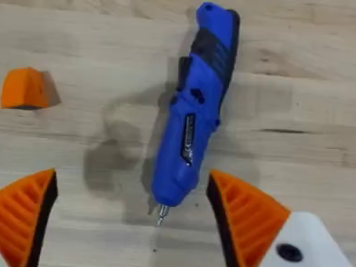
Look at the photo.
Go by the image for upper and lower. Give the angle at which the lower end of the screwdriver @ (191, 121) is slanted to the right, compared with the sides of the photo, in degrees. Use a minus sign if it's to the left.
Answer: -17
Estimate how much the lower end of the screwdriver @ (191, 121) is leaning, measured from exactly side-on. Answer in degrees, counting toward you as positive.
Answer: 5
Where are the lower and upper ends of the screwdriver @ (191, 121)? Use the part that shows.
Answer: (160, 226) and (225, 5)
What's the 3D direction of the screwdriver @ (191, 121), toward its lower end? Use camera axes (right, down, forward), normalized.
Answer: x=-0.27, y=0.96, z=-0.04
